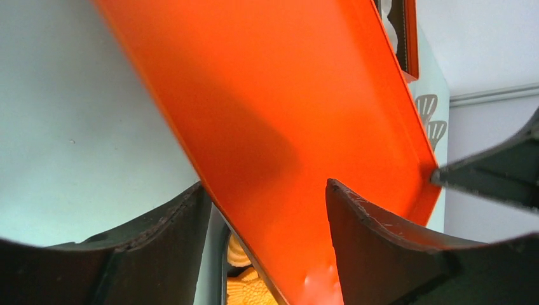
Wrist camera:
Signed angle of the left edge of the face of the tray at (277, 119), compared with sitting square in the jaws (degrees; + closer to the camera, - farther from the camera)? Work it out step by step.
Normal (right, down, forward): (0.54, -0.15, -0.83)
Line between the fingertips: (1.00, -0.01, -0.01)
Result: 33
